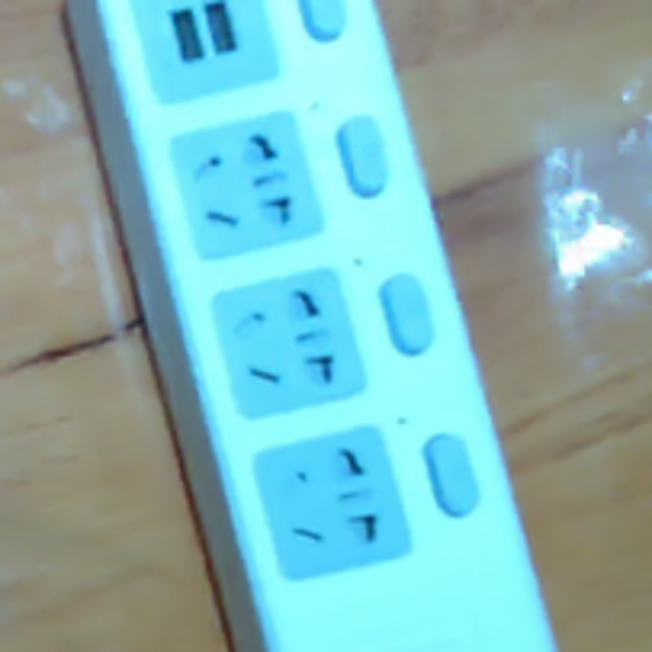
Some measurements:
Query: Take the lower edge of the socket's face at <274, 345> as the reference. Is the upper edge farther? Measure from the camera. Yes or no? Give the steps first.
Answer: Normal (right, down, forward): x=0.33, y=-0.18, z=-0.93
Result: yes
